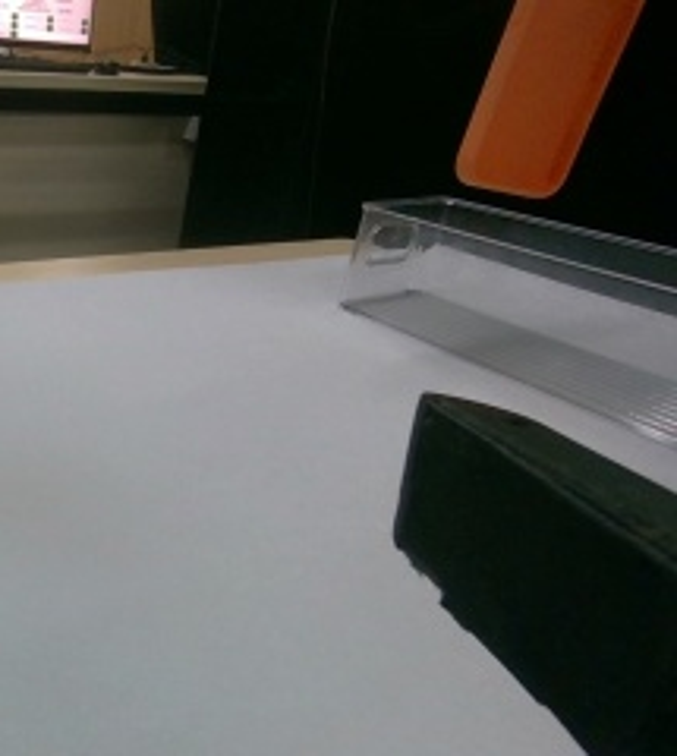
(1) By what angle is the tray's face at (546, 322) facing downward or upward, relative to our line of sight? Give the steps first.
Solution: Normal (right, down, forward): [-0.53, 0.44, -0.72]
Result: down by 25°
